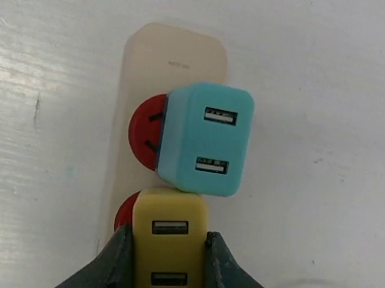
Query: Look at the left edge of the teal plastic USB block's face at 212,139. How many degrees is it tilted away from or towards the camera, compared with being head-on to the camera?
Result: towards the camera by 14°
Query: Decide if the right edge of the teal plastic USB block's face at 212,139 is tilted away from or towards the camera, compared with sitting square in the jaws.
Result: away from the camera
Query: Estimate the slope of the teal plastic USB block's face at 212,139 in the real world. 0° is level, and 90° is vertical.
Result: 4°
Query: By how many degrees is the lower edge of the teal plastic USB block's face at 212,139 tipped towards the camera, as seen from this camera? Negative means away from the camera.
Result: -3
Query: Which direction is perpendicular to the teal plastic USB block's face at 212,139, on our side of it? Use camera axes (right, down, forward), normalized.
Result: [0.20, 0.06, -0.98]
